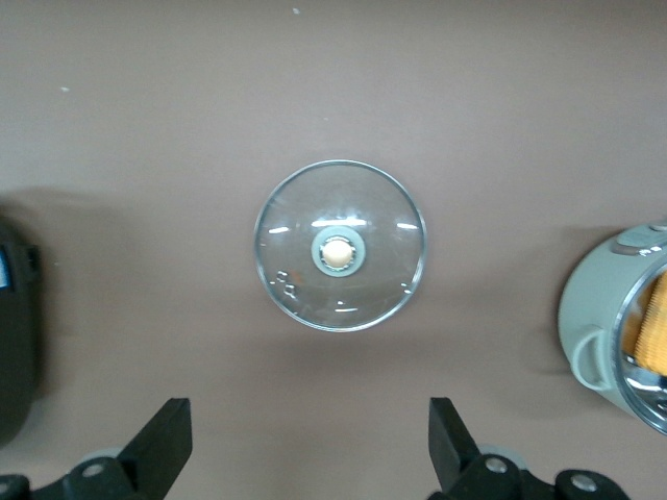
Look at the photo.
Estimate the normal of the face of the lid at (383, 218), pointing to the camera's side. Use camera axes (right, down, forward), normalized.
x=-0.04, y=0.12, z=-0.99
